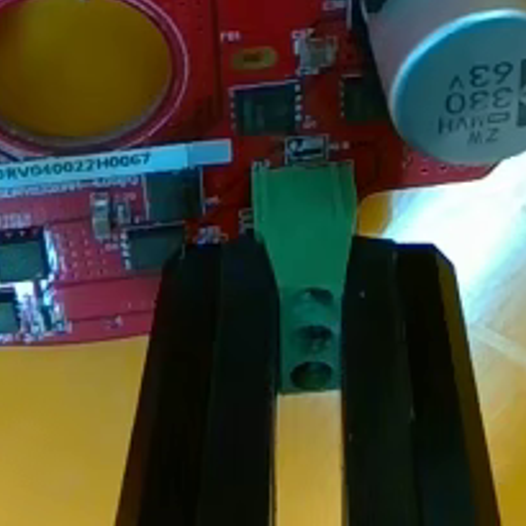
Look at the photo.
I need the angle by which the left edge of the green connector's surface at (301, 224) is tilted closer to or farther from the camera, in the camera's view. 2° closer to the camera
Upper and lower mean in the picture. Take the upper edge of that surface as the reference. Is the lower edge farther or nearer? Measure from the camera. Nearer
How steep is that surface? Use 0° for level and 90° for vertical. 59°
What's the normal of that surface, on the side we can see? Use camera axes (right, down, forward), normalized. (0.00, -0.32, -0.95)
